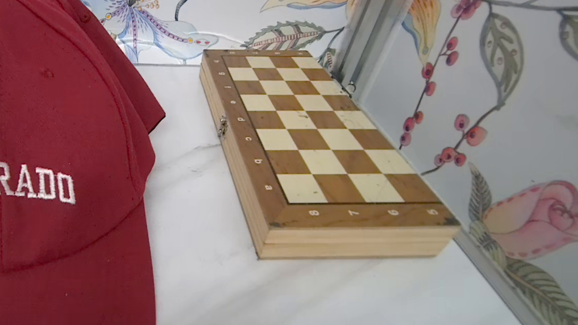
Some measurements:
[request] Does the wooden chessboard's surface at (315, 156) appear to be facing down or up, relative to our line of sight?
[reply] Up.
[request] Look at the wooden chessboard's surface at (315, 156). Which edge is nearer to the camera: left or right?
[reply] The left edge.
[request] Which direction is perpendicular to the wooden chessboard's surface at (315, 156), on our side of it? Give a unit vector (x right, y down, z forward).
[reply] [0.27, -0.76, -0.59]
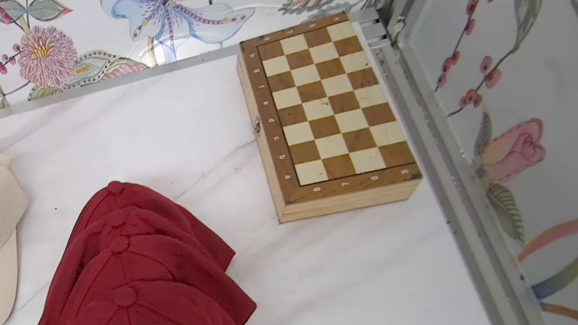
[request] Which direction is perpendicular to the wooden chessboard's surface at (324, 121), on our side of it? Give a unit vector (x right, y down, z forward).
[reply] [0.14, -0.66, -0.74]
